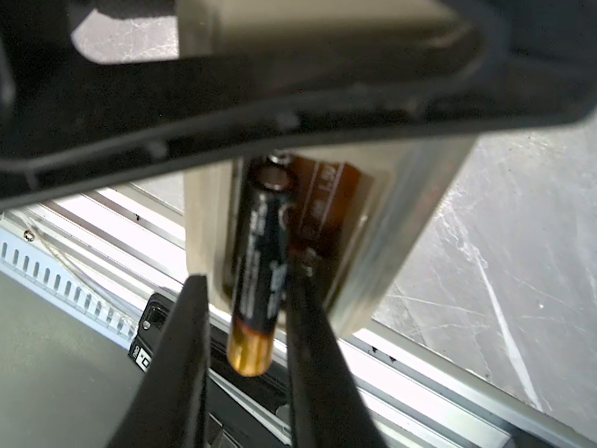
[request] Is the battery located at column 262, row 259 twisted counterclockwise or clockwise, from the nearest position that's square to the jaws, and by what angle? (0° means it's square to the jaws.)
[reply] 5 degrees clockwise.
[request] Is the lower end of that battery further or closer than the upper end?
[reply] Further.
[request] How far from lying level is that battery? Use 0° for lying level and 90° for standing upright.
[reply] 4 degrees.
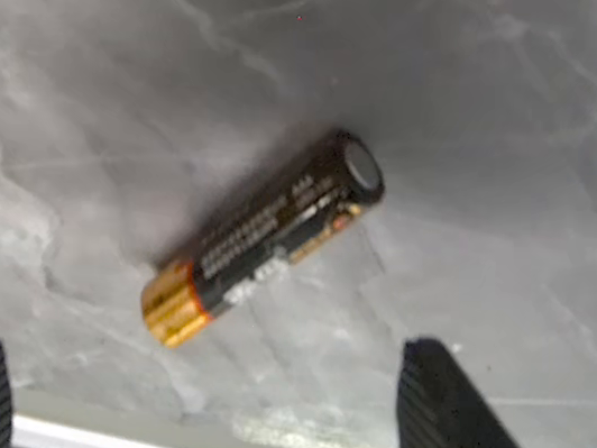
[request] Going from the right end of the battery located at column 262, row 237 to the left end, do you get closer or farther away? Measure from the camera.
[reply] Farther away.
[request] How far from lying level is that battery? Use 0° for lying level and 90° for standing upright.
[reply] 2 degrees.
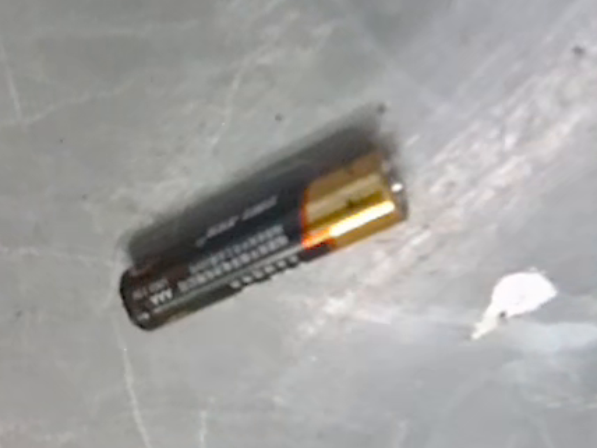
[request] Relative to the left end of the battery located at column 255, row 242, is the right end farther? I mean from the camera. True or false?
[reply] False.
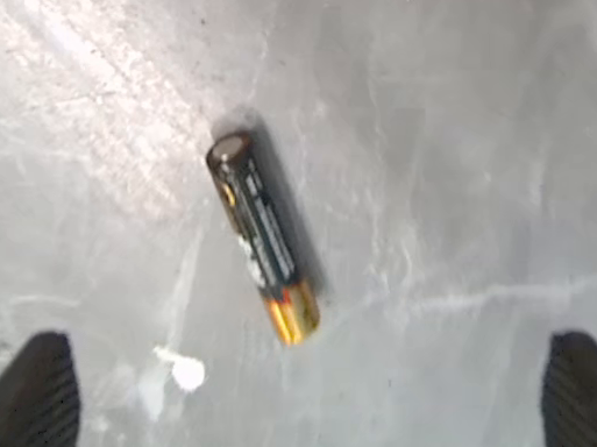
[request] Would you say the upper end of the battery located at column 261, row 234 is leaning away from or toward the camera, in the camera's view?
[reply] Toward.
